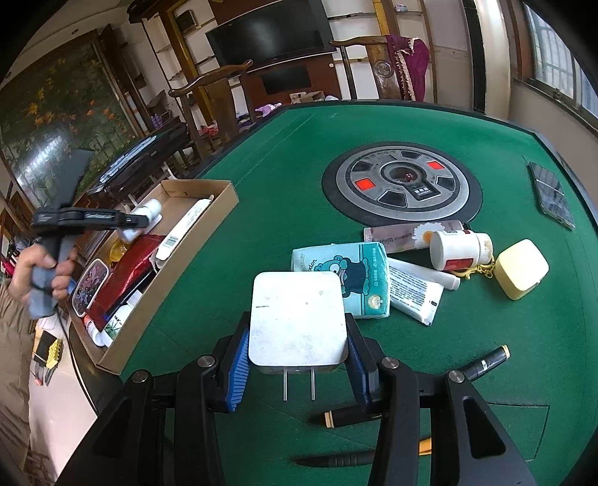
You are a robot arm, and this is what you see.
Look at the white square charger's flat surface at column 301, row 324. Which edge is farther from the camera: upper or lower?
the upper edge
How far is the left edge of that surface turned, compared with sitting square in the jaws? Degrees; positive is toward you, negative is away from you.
1
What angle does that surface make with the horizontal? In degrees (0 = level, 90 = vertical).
16 degrees
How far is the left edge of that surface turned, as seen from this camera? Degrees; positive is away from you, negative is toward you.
-3
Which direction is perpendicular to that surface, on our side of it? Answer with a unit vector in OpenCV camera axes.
[0.04, -0.66, -0.75]
